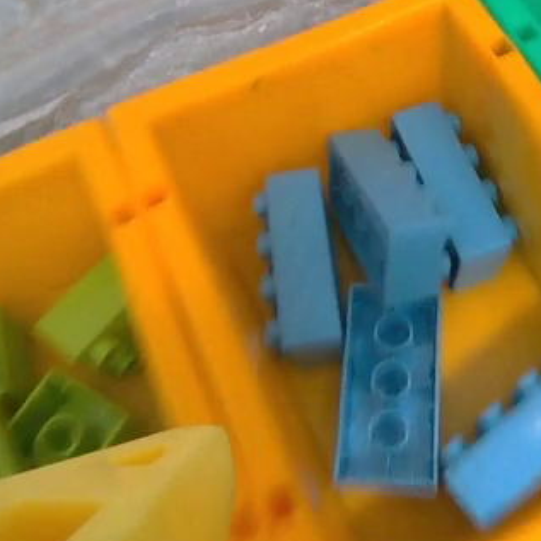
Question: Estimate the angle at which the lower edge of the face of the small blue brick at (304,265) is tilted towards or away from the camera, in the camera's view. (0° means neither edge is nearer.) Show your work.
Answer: Normal (right, down, forward): x=-0.17, y=-0.37, z=-0.91
Result: towards by 22 degrees

